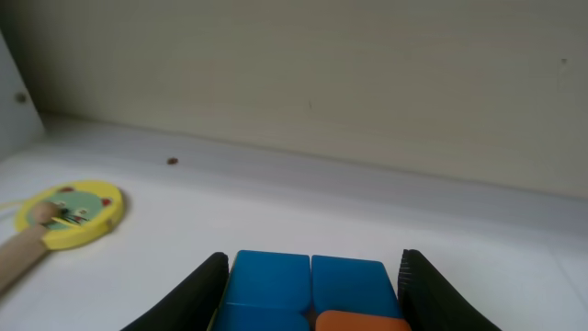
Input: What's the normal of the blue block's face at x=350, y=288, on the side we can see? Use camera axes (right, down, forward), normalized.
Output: [0.03, -0.89, -0.45]
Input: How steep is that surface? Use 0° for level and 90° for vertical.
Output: 10 deg.
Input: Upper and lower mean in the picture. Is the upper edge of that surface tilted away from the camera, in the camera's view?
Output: Yes.
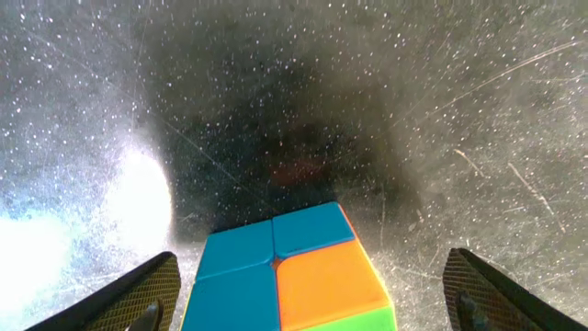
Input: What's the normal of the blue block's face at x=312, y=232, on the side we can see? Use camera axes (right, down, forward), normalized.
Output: [-0.24, -0.91, -0.34]
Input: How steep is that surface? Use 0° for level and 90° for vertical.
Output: 90 deg.
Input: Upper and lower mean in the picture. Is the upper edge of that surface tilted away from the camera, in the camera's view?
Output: Yes.
